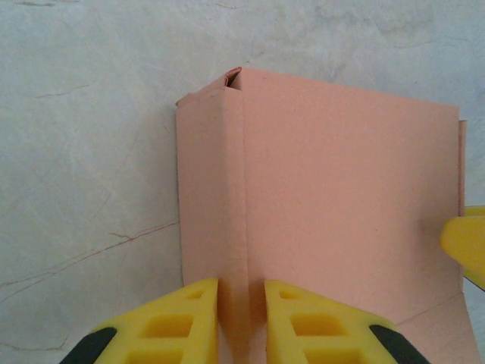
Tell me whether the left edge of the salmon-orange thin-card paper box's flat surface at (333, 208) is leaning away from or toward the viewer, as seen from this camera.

Toward the viewer.

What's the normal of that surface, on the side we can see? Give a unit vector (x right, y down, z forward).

(0.55, 0.02, -0.83)

